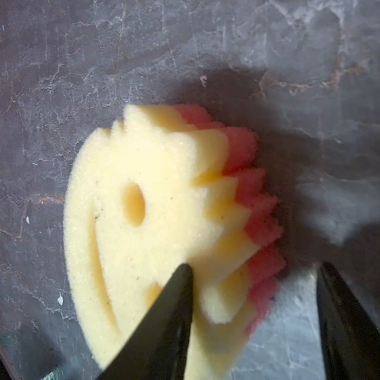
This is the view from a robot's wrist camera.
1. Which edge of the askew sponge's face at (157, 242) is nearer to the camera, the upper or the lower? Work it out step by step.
Normal (right, down, forward): x=-0.71, y=0.19, z=-0.67
Result: upper
